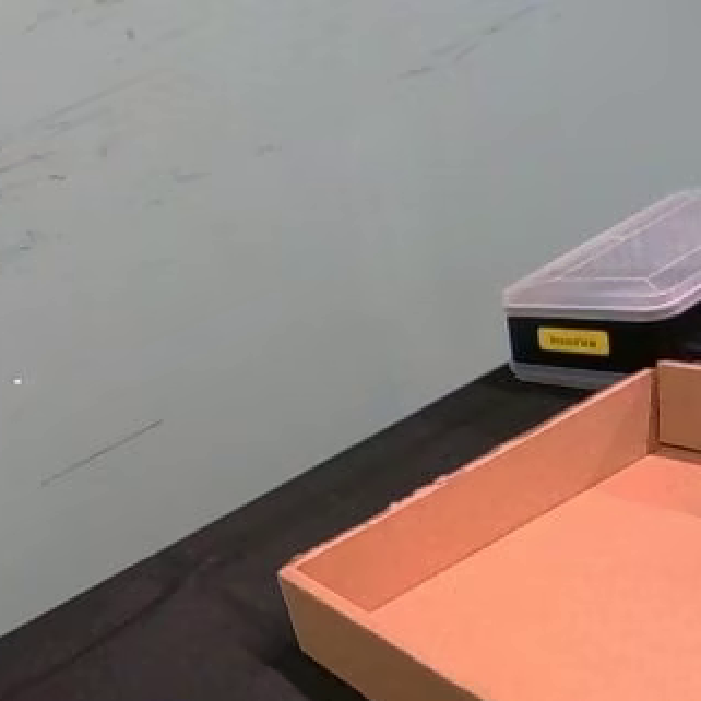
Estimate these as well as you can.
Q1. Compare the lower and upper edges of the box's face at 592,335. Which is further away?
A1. Lower.

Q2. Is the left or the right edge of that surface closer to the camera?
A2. Right.

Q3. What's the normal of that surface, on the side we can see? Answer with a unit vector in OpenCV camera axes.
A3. x=-0.68, y=0.44, z=-0.59

